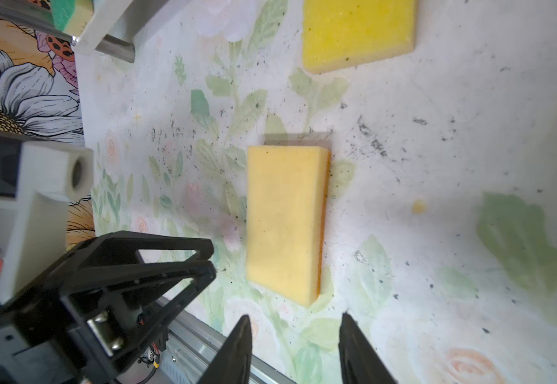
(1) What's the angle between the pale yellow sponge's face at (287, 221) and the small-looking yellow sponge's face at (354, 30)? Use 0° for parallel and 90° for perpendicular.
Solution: 2 degrees
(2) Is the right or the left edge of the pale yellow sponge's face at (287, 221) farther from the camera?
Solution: left
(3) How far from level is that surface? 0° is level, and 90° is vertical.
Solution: 1 degree
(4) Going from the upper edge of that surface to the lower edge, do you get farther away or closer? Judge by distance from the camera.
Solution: farther away
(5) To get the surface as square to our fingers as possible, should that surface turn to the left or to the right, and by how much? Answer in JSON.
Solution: {"turn": "right", "degrees": 37}
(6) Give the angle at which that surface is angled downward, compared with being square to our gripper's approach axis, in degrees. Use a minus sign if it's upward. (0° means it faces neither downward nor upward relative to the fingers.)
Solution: -18
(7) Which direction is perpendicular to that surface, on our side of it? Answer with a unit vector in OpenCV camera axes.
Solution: [-0.63, 0.08, -0.77]
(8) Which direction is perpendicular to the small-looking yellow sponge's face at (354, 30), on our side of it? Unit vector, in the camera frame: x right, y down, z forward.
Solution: [-0.64, 0.04, -0.77]
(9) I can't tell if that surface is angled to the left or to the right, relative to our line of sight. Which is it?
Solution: left
